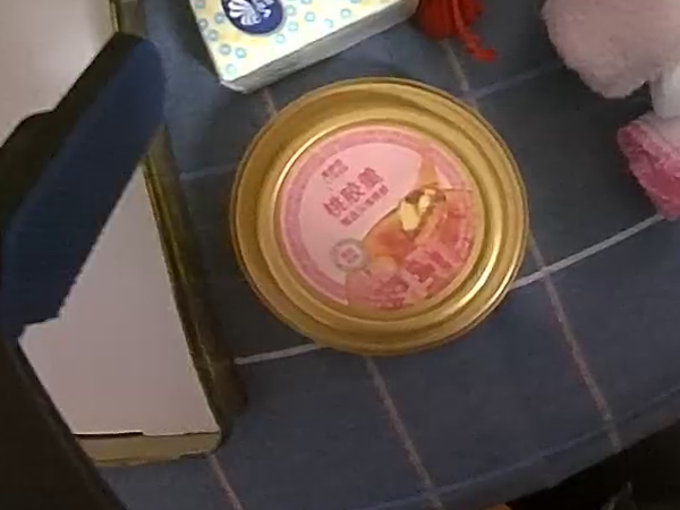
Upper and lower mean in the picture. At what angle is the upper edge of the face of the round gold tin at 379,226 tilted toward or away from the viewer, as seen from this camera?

toward by 3 degrees

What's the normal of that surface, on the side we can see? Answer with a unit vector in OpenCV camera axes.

x=-0.03, y=0.09, z=-1.00

